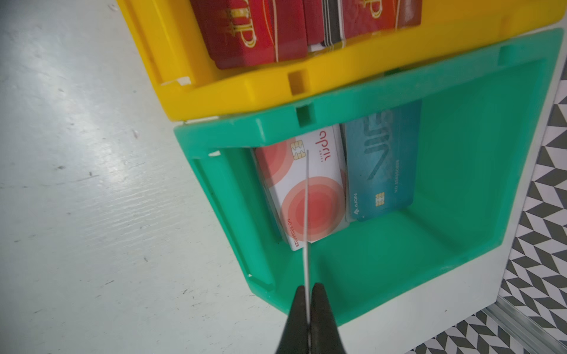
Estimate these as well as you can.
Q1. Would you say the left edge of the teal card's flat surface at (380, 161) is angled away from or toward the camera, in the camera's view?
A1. Toward the camera

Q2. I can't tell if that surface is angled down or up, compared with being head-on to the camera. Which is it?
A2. Down

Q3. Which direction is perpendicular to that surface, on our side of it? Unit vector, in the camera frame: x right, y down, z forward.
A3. (0.19, 0.35, -0.92)

